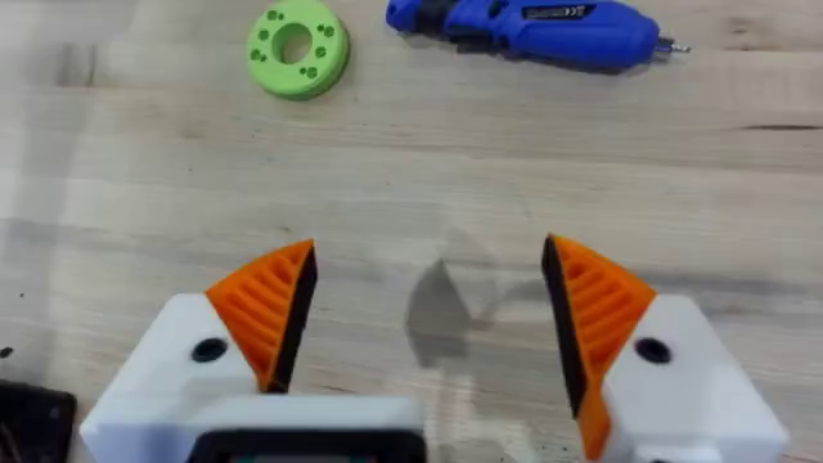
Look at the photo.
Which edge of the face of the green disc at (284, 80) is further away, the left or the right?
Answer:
left
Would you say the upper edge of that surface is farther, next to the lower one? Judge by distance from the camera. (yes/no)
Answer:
yes
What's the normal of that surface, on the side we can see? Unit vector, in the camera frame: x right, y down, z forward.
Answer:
(-0.22, -0.11, -0.97)
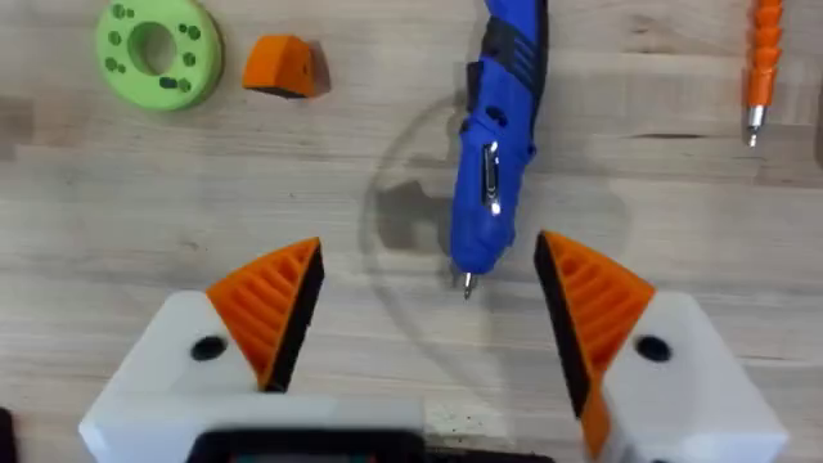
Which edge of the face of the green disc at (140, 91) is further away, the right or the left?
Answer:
left
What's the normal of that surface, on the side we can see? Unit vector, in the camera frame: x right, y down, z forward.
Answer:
(-0.08, 0.20, -0.98)
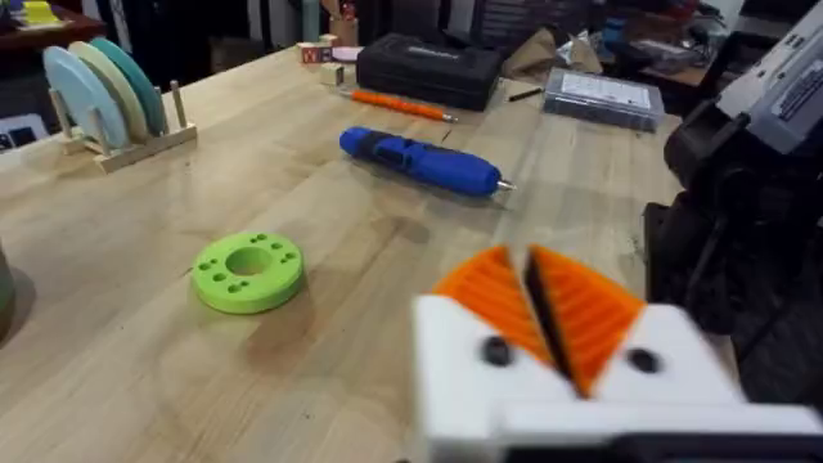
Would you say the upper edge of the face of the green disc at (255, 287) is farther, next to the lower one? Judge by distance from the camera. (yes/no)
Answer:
yes
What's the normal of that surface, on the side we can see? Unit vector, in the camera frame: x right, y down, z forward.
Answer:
(0.10, -0.80, -0.59)
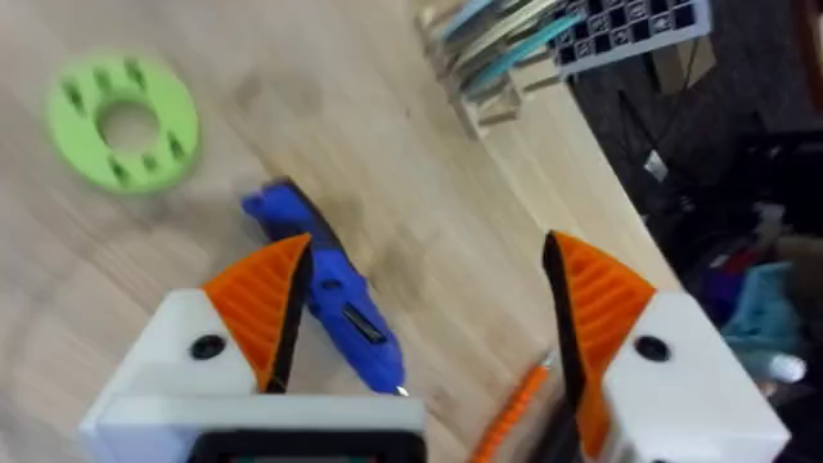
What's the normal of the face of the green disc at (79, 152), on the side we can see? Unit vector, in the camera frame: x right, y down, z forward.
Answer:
(0.47, 0.11, -0.88)
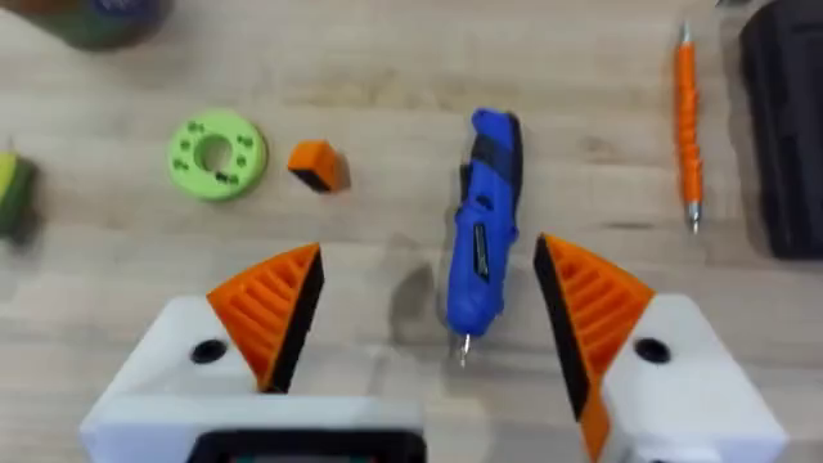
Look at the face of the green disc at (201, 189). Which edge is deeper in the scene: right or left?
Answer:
left
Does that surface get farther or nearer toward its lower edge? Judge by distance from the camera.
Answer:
nearer
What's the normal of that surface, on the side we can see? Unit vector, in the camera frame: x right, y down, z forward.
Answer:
(-0.07, -0.17, -0.98)
